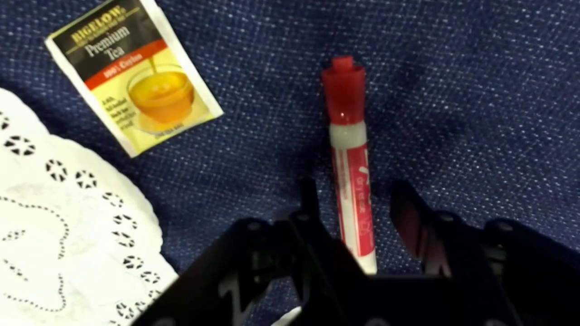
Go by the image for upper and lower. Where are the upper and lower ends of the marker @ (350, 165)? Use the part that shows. (339, 56) and (362, 274)
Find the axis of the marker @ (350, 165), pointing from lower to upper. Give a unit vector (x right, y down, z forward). x=-0.16, y=-0.92, z=-0.35
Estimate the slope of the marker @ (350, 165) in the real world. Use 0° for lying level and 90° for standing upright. 6°
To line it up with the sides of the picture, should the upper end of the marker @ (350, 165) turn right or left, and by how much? Turn it right by 6°
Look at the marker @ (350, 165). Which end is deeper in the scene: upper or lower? The lower end
